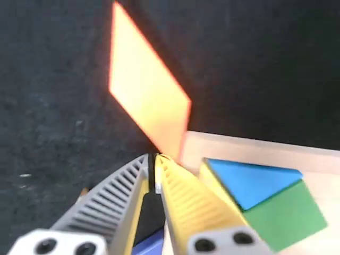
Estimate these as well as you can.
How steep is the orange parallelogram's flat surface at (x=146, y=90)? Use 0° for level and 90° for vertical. 3°
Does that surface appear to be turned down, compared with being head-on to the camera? yes
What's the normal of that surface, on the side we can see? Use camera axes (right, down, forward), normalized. (0.01, 0.31, -0.95)
